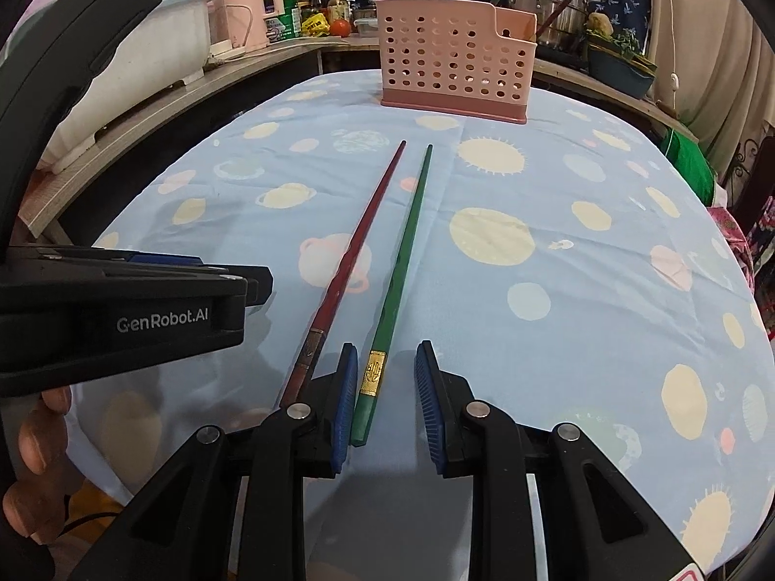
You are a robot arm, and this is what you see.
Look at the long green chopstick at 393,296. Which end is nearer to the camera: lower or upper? lower
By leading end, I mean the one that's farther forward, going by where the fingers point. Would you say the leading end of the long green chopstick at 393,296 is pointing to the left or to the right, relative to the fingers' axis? right
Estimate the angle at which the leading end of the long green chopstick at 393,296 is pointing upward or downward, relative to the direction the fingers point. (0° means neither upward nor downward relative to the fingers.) 35° up
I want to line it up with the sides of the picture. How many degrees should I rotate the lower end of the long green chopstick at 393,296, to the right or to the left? turn it 14° right
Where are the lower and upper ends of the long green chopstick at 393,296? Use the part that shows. 354,446 and 430,144
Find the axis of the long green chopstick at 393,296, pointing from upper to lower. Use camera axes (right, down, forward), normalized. (-0.21, 0.77, -0.61)
